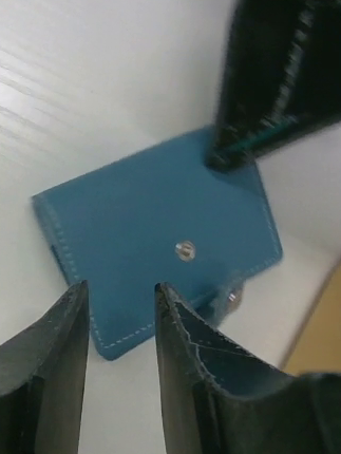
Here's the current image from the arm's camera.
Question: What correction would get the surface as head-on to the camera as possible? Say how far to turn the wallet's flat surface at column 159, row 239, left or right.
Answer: Turn it 25° left

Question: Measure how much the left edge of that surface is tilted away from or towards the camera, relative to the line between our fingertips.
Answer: 21° towards

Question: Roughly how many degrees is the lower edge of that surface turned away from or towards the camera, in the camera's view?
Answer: 2° towards

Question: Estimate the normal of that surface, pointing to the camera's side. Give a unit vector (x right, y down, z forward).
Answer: (0.44, -0.06, -0.89)

